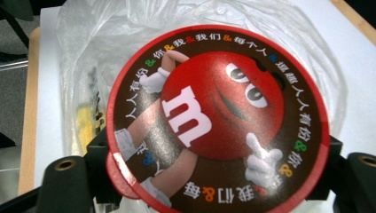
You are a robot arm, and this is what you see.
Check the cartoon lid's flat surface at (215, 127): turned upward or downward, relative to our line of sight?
Up
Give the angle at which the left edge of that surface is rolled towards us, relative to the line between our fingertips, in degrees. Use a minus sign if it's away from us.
0
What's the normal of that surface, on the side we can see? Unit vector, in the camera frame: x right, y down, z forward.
x=0.00, y=-0.41, z=-0.91
